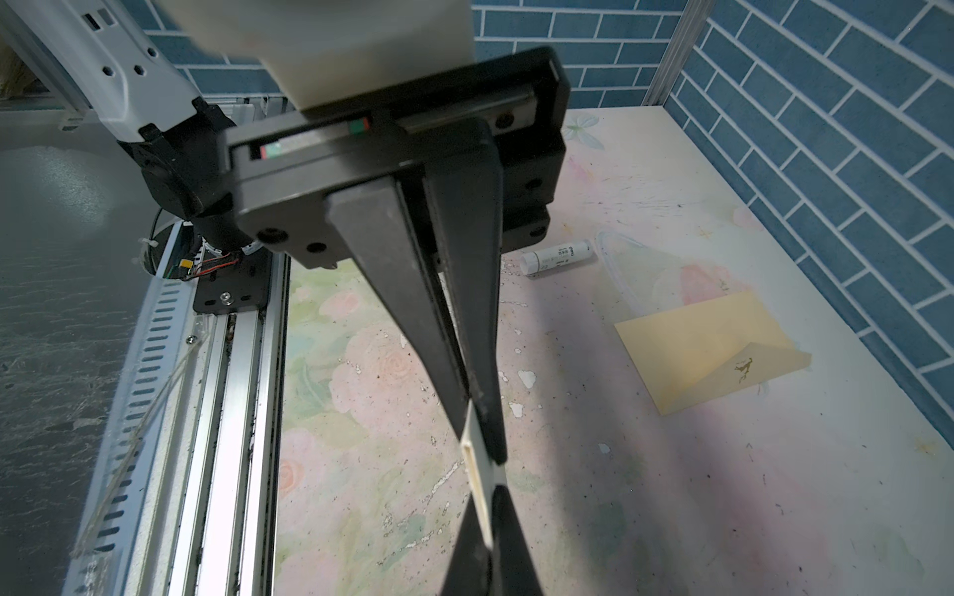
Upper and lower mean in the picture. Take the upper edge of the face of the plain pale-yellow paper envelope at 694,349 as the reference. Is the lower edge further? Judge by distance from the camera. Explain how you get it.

Normal (right, down, forward): x=0.08, y=-0.56, z=-0.82
Result: No.

